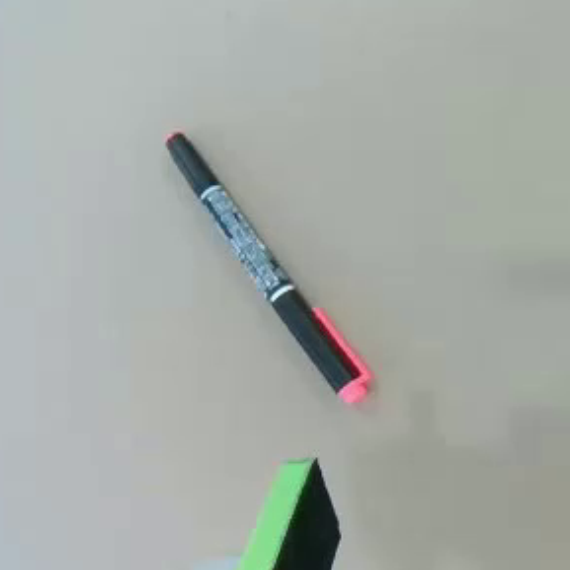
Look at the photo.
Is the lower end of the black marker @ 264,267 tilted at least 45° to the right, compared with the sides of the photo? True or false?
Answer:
False
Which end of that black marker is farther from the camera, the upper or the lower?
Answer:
Upper
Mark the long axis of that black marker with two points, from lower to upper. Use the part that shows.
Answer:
364,396 and 170,135
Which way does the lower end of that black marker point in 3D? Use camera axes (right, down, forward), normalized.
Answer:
[0.57, 0.74, -0.35]
